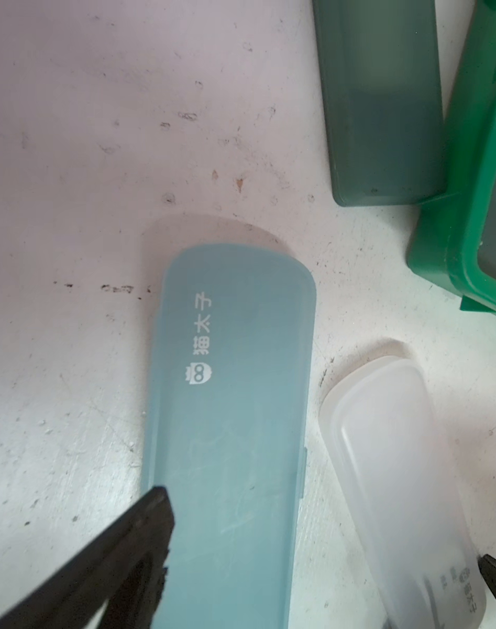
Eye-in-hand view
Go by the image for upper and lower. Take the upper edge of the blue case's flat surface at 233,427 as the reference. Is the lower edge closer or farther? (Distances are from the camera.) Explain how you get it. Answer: Normal (right, down, forward): (0.23, 0.10, -0.97)
Result: farther
